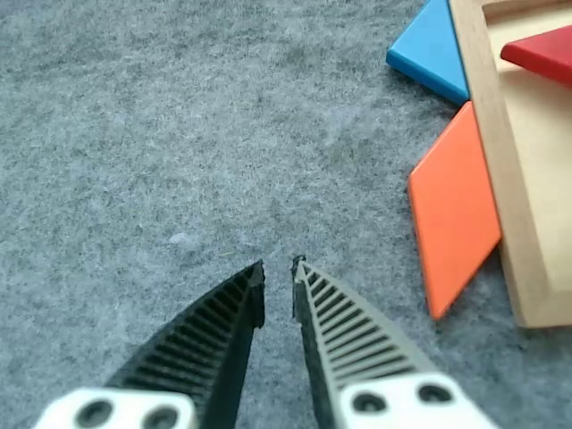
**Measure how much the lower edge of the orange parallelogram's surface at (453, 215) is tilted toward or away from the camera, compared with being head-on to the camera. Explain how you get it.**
Normal (right, down, forward): (-0.17, -0.21, -0.96)
Result: 12° toward

